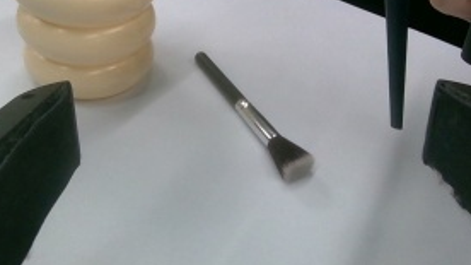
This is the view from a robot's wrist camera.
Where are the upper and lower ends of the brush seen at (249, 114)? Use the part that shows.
(196, 54) and (304, 178)
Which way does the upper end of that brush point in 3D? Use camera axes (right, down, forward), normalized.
(-0.52, -0.65, 0.56)
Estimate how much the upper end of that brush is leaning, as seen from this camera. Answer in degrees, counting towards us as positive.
-37
